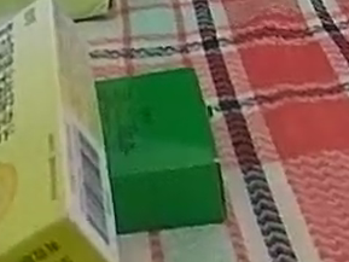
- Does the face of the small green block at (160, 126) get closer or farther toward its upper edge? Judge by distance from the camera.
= farther
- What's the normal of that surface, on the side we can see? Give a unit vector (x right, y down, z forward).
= (-0.07, -0.86, -0.51)
